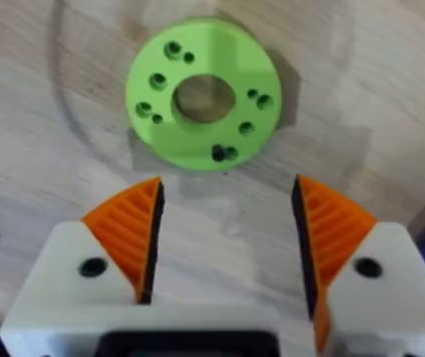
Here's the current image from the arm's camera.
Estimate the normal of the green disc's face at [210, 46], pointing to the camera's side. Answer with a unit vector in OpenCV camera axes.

[0.00, 0.54, -0.84]

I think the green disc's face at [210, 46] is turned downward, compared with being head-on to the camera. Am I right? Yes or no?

Yes

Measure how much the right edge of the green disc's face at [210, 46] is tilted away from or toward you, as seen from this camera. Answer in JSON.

{"direction": "toward", "degrees": 1}

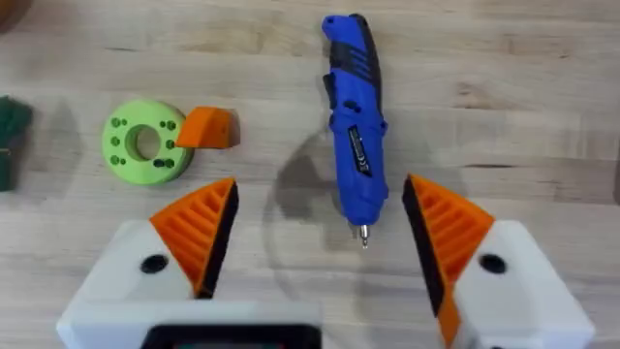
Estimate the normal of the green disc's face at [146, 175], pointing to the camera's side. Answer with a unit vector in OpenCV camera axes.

[-0.07, 0.06, -1.00]

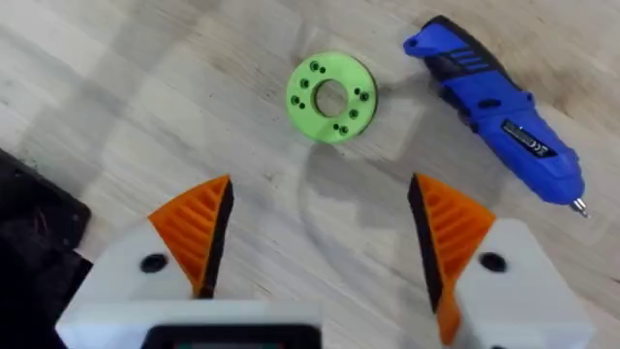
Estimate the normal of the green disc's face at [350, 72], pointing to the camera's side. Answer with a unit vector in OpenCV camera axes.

[-0.22, 0.20, -0.95]

